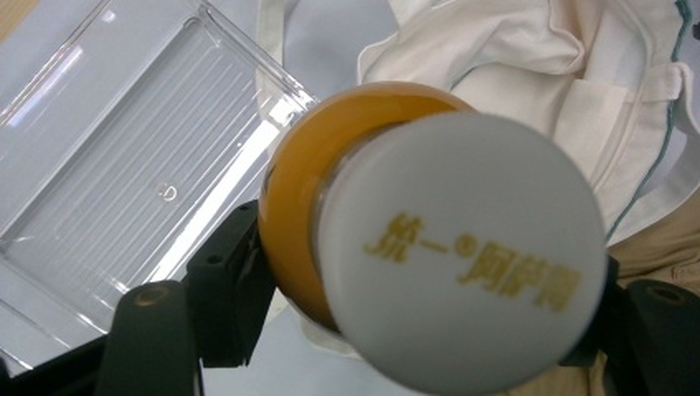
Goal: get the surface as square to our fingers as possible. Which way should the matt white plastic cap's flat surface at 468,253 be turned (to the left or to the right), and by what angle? Turn it 3 degrees left
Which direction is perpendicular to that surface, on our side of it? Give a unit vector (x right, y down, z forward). (0.05, 0.02, -1.00)
